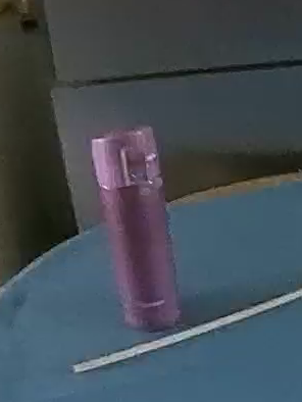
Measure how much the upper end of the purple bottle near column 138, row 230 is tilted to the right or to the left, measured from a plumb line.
1° right

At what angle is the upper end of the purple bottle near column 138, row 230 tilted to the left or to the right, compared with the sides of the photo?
9° left

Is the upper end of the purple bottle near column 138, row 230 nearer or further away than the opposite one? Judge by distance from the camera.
nearer

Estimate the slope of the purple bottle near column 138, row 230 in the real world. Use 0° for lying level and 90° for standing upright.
89°

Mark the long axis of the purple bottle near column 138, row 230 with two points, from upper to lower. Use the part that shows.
column 123, row 129 and column 154, row 330

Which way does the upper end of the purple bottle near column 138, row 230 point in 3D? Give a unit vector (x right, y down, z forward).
x=-0.12, y=-0.89, z=-0.44

